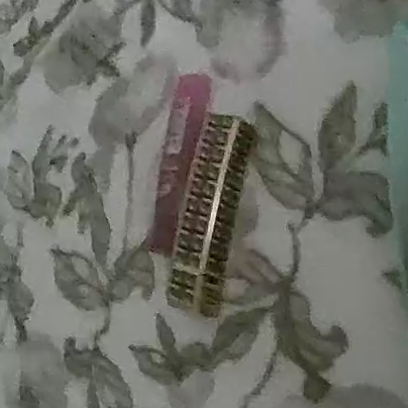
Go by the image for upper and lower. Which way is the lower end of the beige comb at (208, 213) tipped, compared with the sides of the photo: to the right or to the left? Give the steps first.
Ends: lower (192, 313); upper (230, 114)
Result: Left

